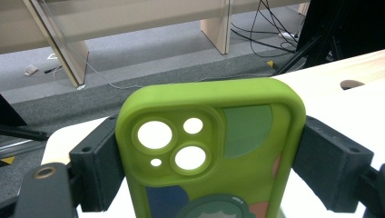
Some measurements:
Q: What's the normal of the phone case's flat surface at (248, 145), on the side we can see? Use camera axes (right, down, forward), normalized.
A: (0.12, 0.46, -0.88)
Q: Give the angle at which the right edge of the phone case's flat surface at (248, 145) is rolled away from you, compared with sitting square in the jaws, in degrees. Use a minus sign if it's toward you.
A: 7
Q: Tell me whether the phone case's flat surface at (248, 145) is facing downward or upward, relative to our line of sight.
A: Down
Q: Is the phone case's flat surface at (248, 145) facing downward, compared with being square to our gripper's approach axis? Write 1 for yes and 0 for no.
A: 1
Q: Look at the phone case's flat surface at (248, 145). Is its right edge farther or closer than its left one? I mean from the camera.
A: Farther
